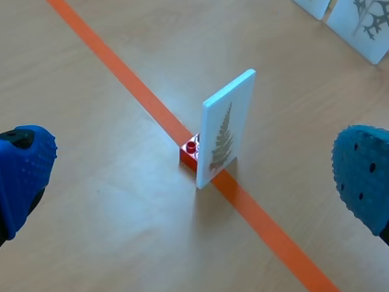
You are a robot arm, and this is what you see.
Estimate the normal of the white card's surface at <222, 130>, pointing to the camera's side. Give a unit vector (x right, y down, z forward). x=0.74, y=0.54, z=-0.40
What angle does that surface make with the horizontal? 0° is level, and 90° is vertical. 82 deg
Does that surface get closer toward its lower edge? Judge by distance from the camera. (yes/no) no
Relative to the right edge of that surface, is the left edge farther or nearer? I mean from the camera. nearer
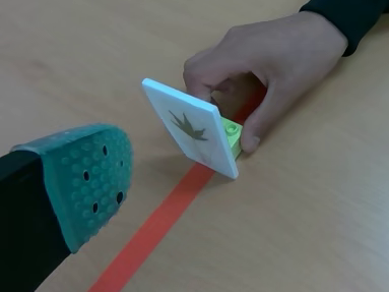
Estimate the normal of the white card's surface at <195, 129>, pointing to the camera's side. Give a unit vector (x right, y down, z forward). x=-0.56, y=0.77, z=-0.31
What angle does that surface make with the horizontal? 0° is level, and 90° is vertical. 86 deg
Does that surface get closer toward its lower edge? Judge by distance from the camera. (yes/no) no
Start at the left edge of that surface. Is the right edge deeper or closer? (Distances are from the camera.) closer
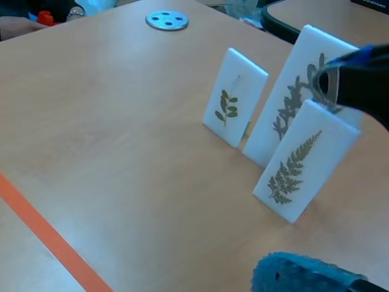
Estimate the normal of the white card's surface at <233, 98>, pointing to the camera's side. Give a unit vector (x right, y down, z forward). x=-0.69, y=0.14, z=-0.71
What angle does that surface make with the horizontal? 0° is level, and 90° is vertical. 81 deg
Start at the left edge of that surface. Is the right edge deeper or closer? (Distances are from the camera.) closer
